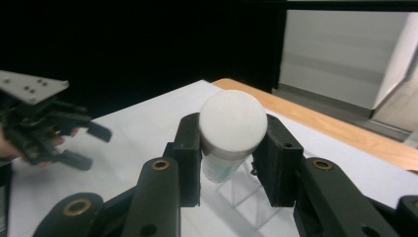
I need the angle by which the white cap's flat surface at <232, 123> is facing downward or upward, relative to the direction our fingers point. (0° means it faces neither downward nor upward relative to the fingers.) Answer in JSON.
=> {"direction": "up", "degrees": 37}
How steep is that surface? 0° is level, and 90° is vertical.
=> 40°
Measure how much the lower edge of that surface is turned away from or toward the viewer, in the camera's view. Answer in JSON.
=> {"direction": "toward", "degrees": 18}
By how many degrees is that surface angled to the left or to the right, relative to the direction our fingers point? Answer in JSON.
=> {"direction": "left", "degrees": 1}
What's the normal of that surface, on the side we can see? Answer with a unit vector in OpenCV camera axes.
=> x=-0.01, y=-0.33, z=-0.94
